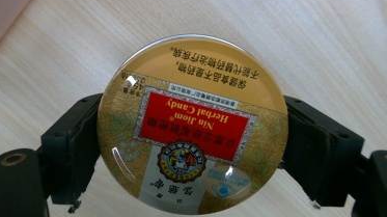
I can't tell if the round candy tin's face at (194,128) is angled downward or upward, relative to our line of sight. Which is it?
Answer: Down
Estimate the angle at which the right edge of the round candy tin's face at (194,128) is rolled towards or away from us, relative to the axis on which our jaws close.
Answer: Towards by 3 deg
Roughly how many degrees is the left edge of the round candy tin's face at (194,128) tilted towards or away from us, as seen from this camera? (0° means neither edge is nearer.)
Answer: Towards by 4 deg
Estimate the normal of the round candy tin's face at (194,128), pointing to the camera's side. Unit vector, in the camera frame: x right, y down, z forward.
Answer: [0.07, 0.28, -0.96]
